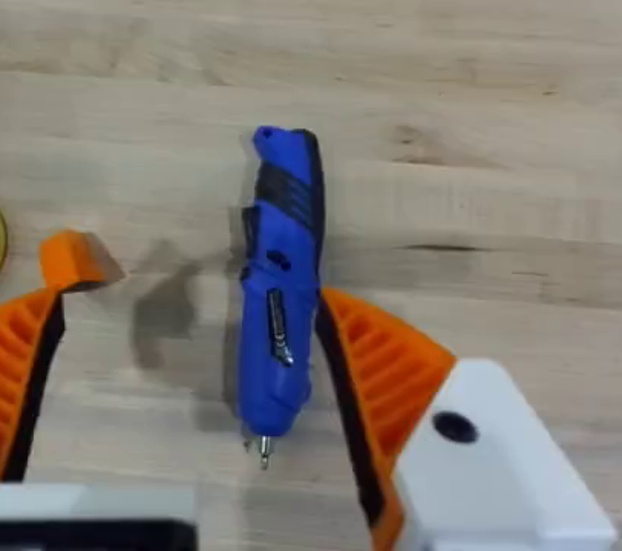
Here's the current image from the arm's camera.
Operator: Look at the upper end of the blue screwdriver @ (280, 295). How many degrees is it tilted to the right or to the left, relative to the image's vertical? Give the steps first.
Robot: Ends: upper (295, 127); lower (264, 467)
Result: 5 degrees to the right.
